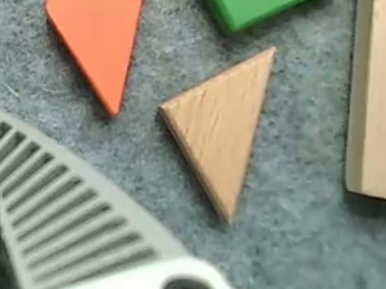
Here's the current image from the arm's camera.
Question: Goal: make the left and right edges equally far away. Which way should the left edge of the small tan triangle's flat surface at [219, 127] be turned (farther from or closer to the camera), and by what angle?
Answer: Turn it 16° farther from the camera

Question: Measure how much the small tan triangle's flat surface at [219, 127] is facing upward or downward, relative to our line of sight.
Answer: 1° down

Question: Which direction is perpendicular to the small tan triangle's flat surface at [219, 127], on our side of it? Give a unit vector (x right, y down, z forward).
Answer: (0.24, 0.04, -0.97)

